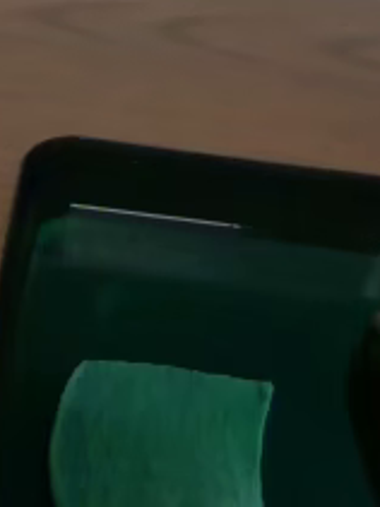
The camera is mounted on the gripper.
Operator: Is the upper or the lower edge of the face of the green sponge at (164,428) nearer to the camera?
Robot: The lower edge.
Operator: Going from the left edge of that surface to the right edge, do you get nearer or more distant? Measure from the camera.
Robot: More distant.
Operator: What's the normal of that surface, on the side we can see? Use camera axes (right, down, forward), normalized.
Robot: [0.18, -0.65, -0.74]
